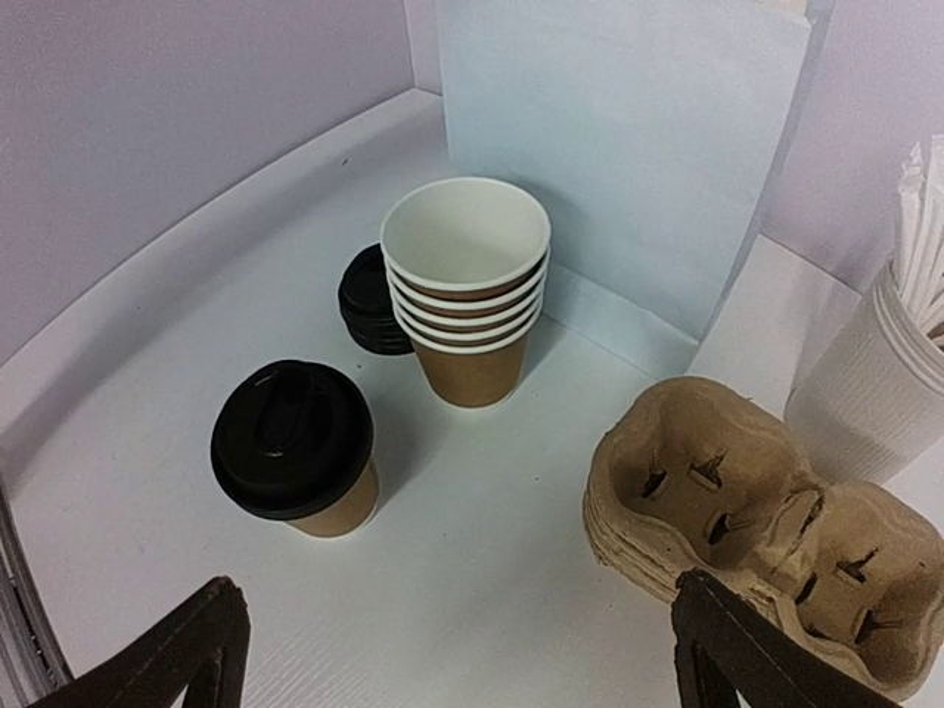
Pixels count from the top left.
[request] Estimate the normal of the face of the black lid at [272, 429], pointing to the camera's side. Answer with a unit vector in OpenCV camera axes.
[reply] [0.00, -0.56, -0.83]
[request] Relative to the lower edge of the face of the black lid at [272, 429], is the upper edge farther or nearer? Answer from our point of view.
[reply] Farther.
